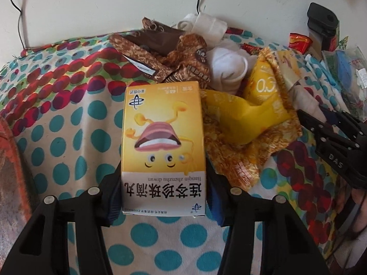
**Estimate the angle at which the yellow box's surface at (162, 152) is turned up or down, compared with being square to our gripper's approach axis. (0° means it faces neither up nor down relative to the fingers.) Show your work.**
Normal (right, down, forward): (0.00, -0.16, -0.99)
Fingers: (-0.12, -0.38, 0.92)
Result: 32° up.

